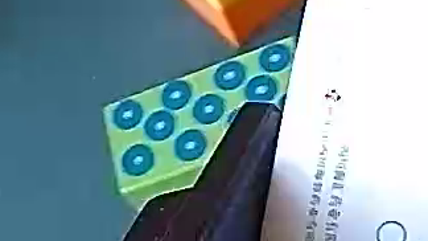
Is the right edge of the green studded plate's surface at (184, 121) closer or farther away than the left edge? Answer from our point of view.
closer
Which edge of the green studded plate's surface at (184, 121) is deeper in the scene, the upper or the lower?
the upper edge
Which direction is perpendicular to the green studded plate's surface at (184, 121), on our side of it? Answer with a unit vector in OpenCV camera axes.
[-0.30, -0.48, -0.82]
